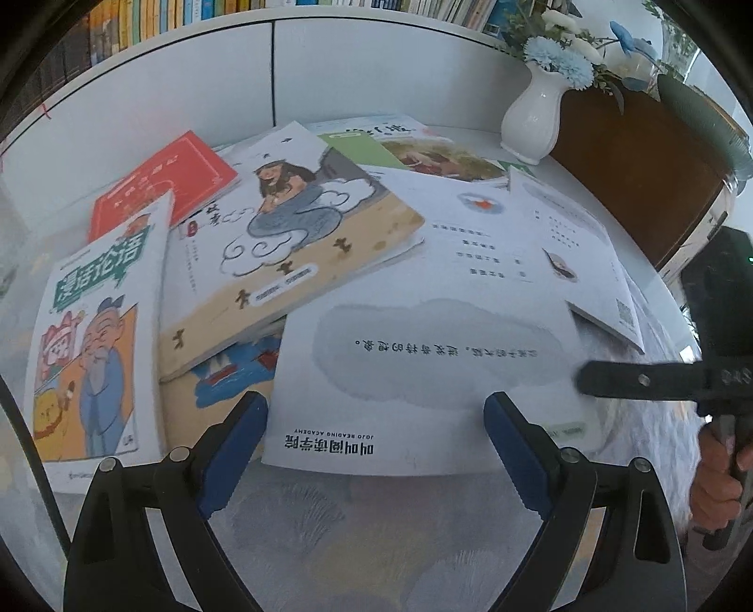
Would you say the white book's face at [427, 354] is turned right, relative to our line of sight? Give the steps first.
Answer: Normal (right, down, forward): [0.13, -0.53, -0.84]
Result: Yep
